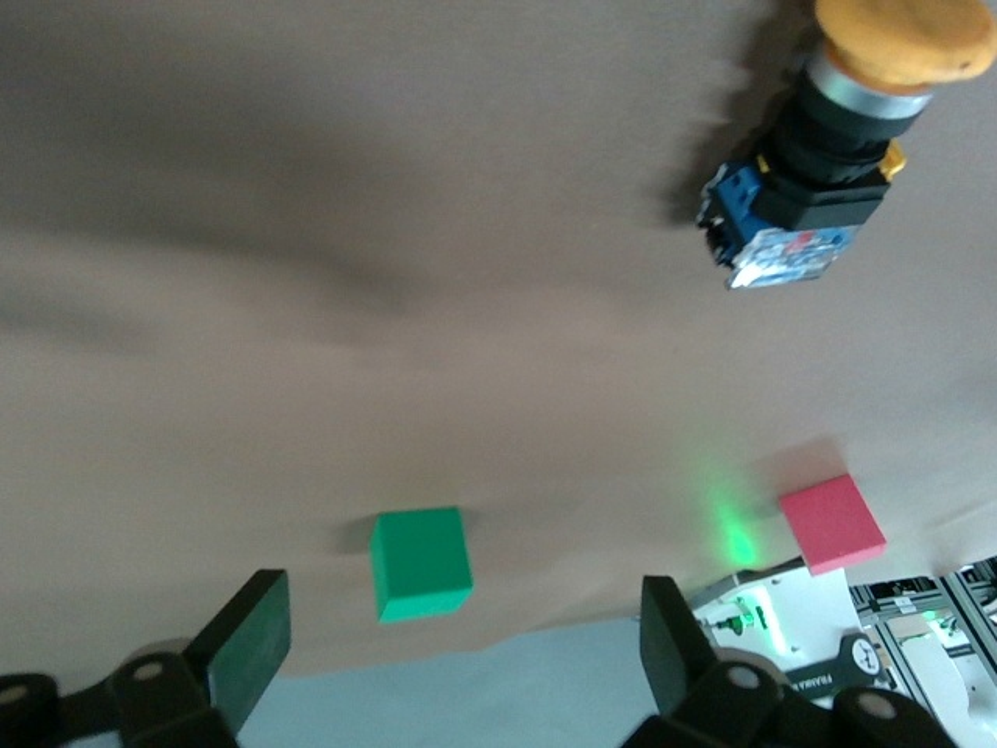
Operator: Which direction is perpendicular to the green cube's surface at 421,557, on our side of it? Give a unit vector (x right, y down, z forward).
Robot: (0.26, -0.55, -0.79)
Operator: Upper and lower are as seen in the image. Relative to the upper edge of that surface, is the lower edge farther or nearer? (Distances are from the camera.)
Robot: nearer
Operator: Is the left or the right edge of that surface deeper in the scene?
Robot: right
